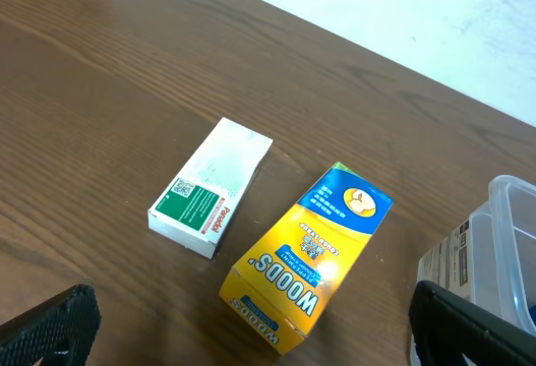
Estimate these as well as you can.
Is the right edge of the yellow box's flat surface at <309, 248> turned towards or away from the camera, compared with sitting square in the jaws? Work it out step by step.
Normal (right, down, forward): x=0.28, y=-0.62, z=-0.73
Line between the fingertips: x=1.00, y=0.01, z=0.06
Result: away

